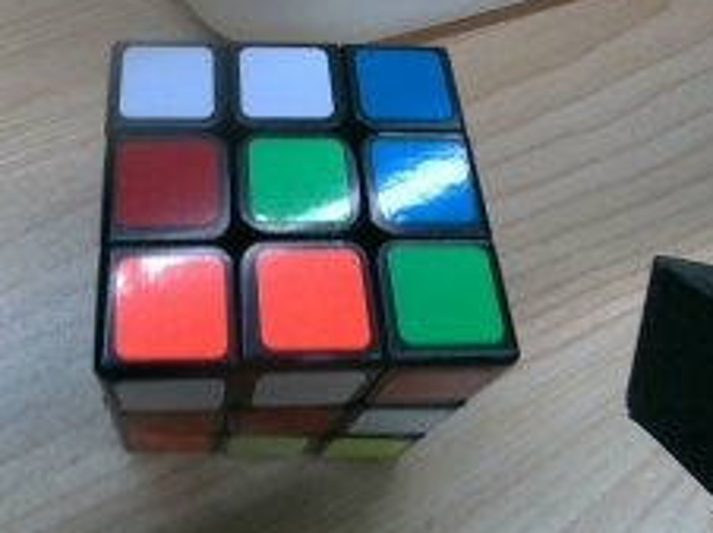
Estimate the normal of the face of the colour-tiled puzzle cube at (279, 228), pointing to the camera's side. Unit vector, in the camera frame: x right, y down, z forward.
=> (0.21, -0.43, -0.88)
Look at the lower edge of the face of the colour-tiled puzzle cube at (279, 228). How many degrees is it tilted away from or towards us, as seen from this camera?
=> towards by 29°
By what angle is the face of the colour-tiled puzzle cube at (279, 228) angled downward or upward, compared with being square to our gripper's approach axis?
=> up by 45°
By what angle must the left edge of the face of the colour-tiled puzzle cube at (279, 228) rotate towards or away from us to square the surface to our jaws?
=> turn it away from us by 4°
